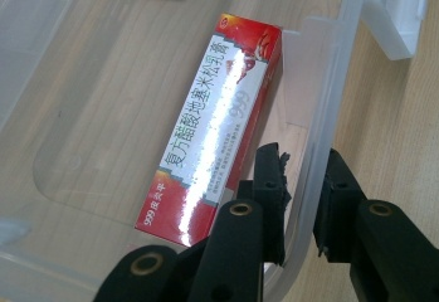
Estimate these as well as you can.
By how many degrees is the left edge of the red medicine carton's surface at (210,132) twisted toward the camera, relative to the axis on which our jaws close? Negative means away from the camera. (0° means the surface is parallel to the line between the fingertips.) -4
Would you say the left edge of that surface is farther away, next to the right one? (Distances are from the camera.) yep
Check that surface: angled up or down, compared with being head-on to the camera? up
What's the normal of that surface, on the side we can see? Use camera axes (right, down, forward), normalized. x=-0.23, y=-0.23, z=-0.94
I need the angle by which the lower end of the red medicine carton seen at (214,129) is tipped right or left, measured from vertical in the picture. left by 21°
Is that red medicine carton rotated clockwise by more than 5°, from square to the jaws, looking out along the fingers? yep
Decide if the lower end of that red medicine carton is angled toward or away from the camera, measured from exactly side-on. toward
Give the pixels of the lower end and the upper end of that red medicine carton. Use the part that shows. (172,241) and (256,16)
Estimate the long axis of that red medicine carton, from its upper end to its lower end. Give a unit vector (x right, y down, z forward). x=-0.34, y=0.93, z=-0.15
